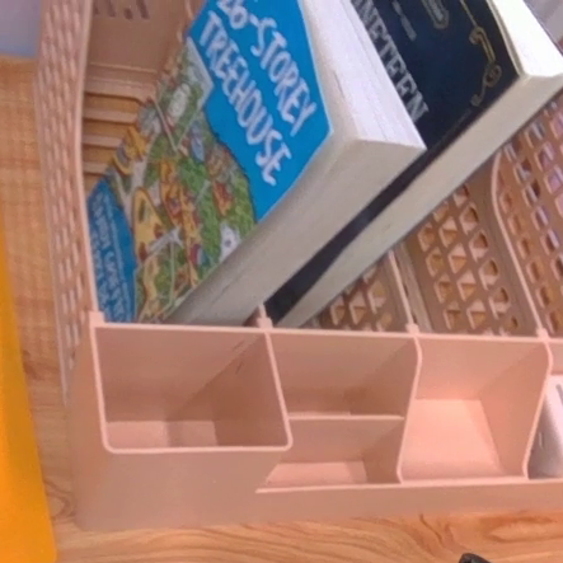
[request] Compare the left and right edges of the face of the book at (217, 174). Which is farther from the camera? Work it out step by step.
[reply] Normal (right, down, forward): (-0.79, -0.22, -0.57)
Result: Left
